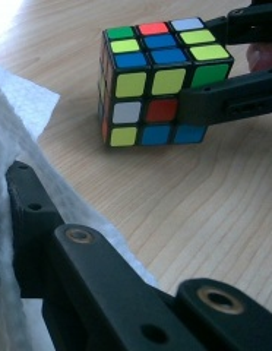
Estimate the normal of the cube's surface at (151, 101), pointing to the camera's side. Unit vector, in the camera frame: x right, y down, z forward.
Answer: [0.23, 0.68, -0.70]
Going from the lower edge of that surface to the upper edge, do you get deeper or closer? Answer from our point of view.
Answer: Closer.
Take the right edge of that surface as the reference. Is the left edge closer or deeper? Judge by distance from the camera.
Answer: Closer.
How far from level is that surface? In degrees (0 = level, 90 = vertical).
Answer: 81°.
